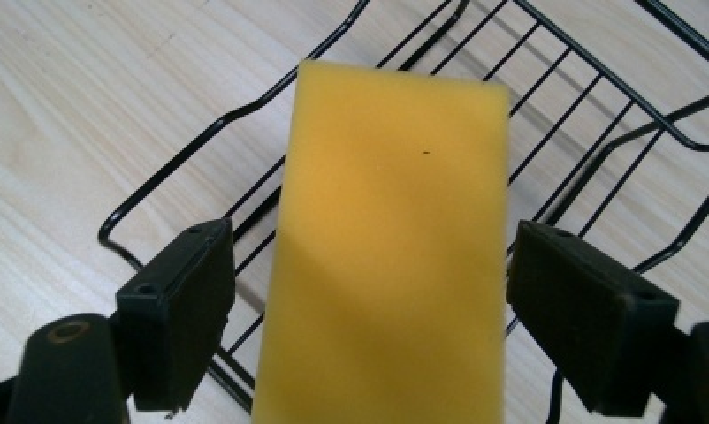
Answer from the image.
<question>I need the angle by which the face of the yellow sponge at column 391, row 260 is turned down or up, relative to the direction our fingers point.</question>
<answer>up by 28°</answer>
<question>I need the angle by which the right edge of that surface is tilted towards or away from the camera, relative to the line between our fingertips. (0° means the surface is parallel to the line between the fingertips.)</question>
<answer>0°</answer>
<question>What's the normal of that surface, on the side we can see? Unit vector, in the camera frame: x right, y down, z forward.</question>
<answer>x=0.07, y=-0.19, z=-0.98</answer>
